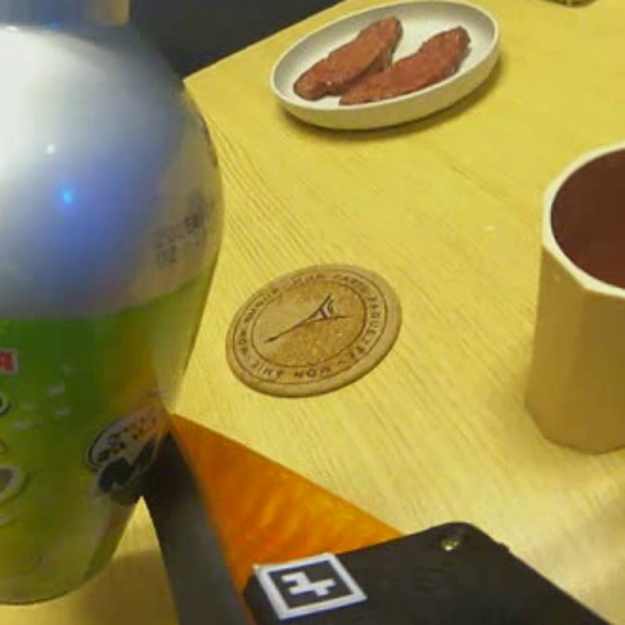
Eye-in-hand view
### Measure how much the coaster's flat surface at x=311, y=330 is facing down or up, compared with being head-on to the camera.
41 degrees up

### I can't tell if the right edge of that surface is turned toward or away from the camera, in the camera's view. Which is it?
Toward the camera

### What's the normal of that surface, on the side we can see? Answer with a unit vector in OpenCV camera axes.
(-0.24, -0.65, -0.72)

